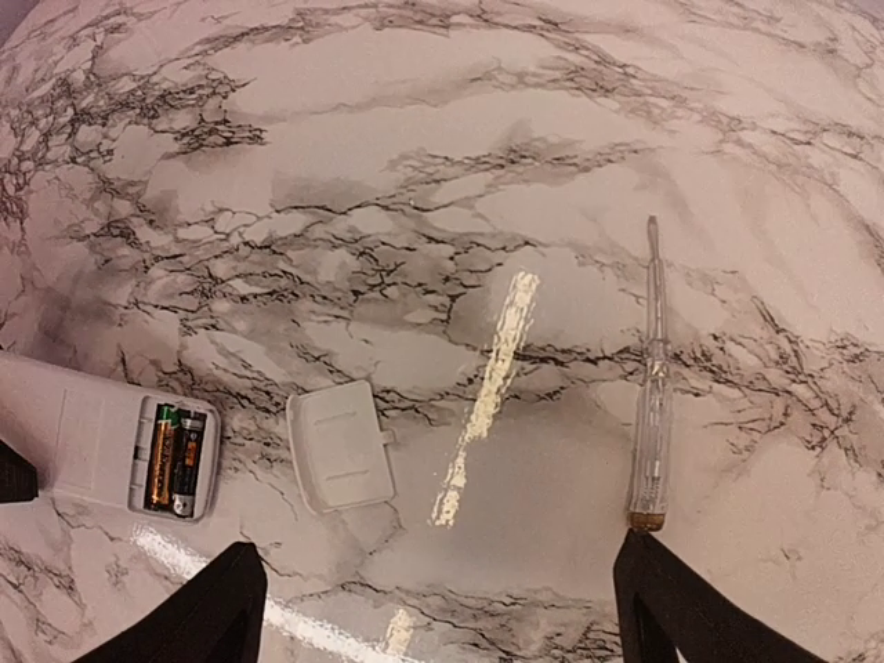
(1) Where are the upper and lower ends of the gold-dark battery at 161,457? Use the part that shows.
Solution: 167,404 and 157,510
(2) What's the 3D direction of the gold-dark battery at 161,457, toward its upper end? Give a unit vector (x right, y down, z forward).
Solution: [0.11, -0.98, 0.18]
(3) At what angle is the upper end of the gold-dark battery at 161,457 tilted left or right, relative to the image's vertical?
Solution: 6 degrees right
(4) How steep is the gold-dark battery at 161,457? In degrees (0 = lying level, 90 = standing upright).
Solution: 4 degrees
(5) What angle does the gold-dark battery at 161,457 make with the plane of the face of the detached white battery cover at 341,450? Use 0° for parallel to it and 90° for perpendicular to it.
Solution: 4 degrees
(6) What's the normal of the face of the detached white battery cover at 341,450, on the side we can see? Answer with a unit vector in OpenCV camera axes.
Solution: [-0.04, -0.25, -0.97]
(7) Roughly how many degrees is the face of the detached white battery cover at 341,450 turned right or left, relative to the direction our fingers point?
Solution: 5 degrees left
